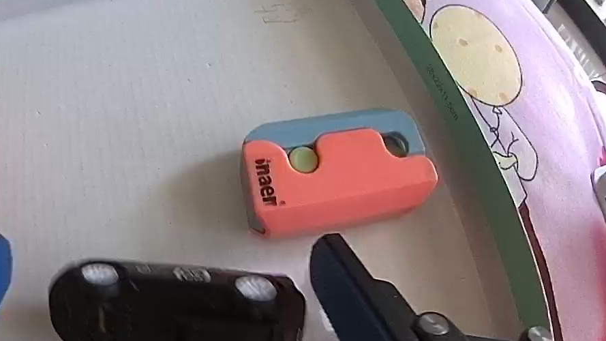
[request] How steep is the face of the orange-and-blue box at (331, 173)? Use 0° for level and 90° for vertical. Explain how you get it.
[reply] Normal (right, down, forward): (0.20, -0.43, -0.88)
Up: (0.19, -0.42, -0.89)
Result: 1 deg
